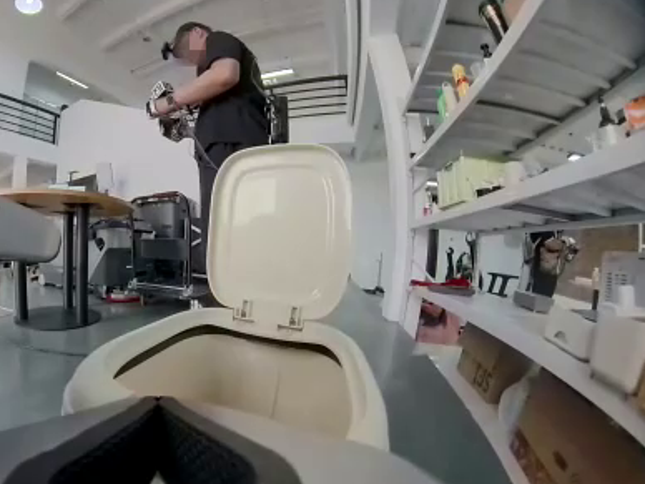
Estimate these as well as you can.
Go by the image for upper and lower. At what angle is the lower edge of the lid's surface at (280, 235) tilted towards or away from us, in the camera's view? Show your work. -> Normal (right, down, forward): x=0.02, y=-0.15, z=-0.99
Result: towards us by 10°
